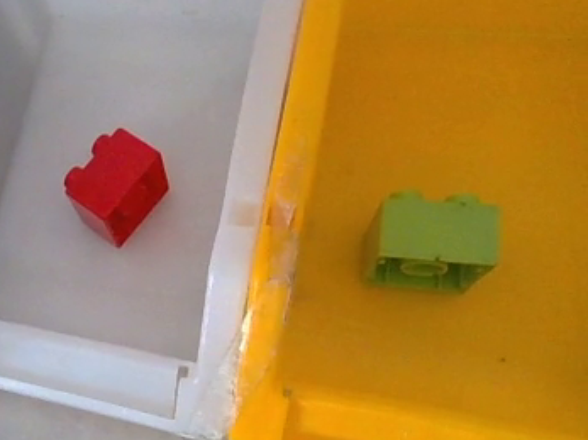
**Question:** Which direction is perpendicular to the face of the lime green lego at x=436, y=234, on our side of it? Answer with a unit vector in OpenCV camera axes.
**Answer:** (0.05, -0.39, -0.92)

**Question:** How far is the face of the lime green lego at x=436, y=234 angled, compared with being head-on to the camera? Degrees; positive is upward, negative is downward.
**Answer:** 22

